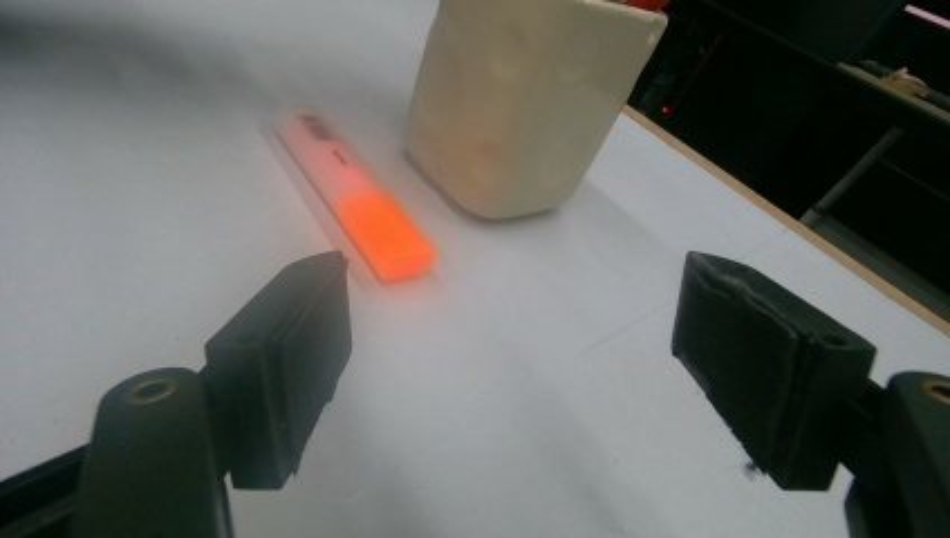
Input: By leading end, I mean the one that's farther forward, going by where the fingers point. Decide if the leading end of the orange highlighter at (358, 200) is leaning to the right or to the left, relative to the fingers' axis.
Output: Left.
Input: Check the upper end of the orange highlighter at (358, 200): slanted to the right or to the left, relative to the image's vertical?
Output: Left.
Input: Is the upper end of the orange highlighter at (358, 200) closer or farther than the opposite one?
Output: Farther.
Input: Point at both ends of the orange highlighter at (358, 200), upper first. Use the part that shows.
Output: (291, 115) and (418, 277)
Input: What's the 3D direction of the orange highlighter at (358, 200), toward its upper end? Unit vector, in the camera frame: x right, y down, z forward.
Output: [-0.58, -0.66, 0.47]
